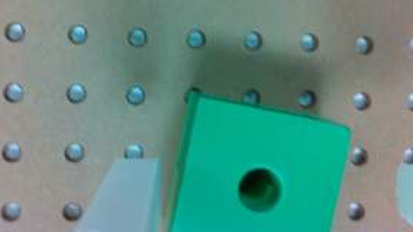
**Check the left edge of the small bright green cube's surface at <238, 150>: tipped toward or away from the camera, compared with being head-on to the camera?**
toward the camera

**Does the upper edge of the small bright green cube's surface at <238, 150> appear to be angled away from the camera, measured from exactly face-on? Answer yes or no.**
no

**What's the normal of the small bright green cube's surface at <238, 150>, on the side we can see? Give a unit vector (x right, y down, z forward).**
[0.16, 0.17, -0.97]

